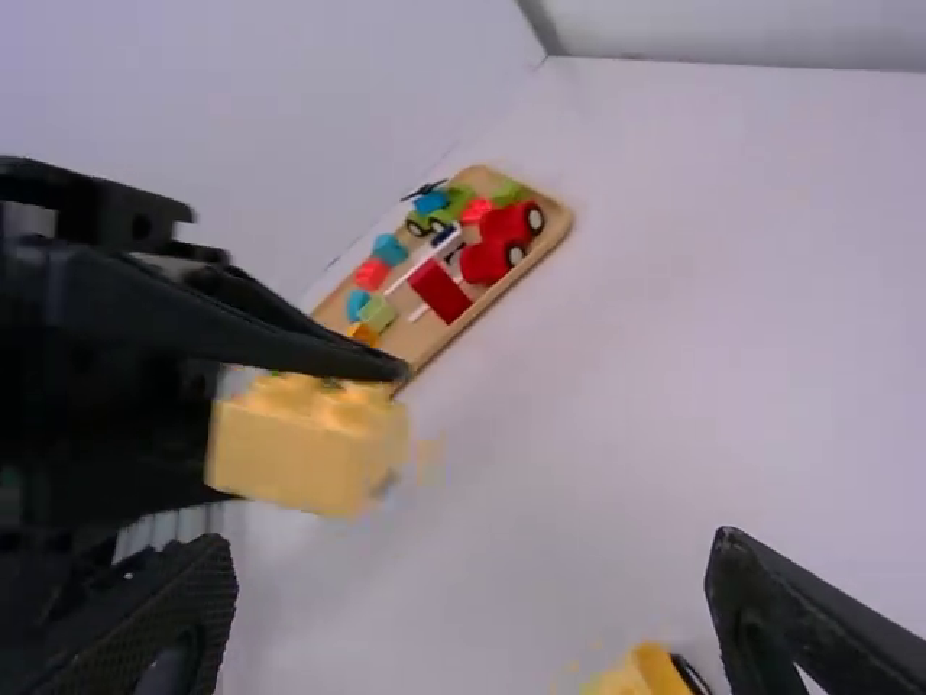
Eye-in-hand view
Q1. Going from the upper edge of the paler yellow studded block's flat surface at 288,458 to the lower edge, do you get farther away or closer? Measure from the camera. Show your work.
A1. Normal (right, down, forward): [-0.07, 0.15, -0.99]
Result: farther away

